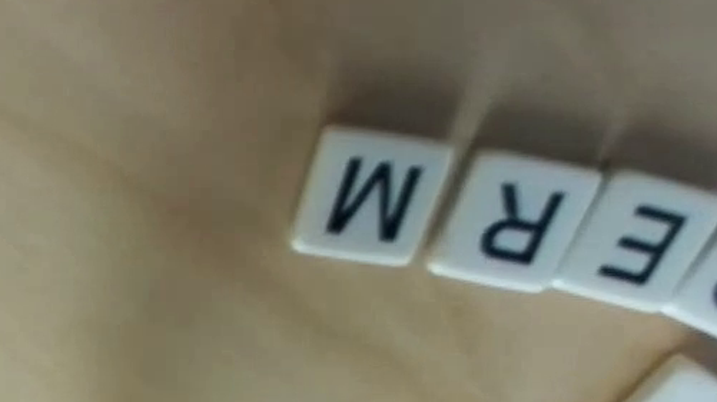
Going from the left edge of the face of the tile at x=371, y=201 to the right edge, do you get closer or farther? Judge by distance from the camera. Farther.
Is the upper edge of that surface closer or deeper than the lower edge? Closer.
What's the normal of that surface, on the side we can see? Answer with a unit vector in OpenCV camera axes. [0.27, 0.30, -0.91]
